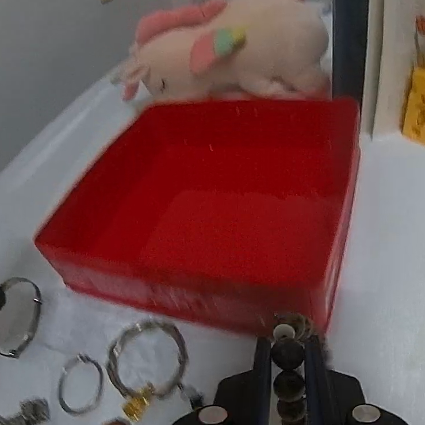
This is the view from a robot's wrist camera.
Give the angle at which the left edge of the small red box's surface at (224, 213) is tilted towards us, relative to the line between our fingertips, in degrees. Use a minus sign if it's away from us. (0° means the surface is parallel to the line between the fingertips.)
-6
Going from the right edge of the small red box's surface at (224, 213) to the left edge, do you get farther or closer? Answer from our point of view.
farther
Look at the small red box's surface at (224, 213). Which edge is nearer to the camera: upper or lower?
lower
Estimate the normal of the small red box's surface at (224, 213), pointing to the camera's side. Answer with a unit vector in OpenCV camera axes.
(-0.24, -0.72, -0.65)
